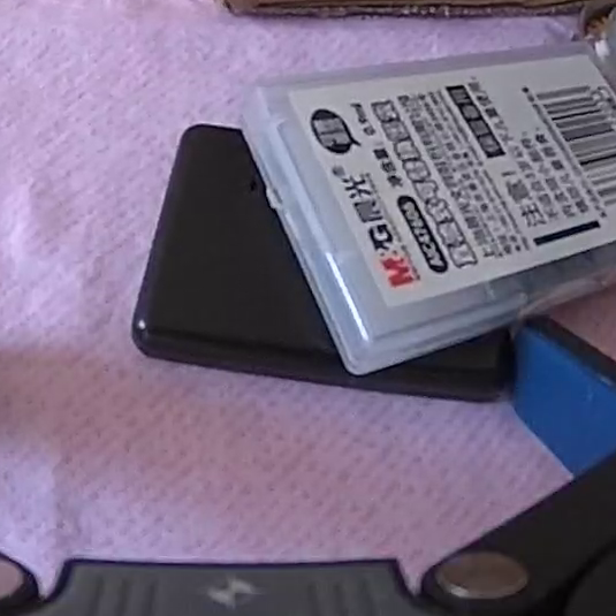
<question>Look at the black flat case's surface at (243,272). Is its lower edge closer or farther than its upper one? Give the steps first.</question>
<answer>Normal (right, down, forward): [0.06, -0.45, -0.89]
Result: Closer</answer>
